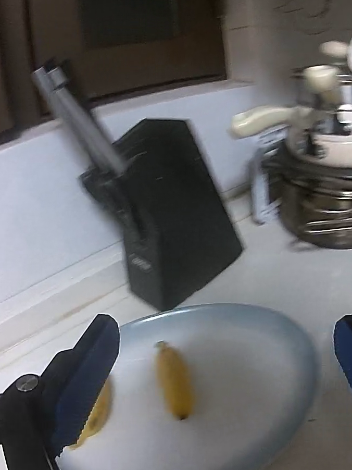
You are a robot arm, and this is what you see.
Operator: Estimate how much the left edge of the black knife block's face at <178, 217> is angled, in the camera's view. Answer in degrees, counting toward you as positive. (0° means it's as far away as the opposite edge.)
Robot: 43
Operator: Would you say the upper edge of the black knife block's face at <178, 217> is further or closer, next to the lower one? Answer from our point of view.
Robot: closer
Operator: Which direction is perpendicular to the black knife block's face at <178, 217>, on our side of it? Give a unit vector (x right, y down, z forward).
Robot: (0.65, 0.30, -0.70)
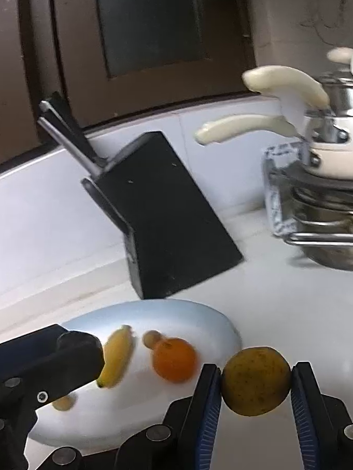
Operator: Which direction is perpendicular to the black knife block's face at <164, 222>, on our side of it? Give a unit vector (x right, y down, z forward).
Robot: (0.33, 0.30, -0.89)
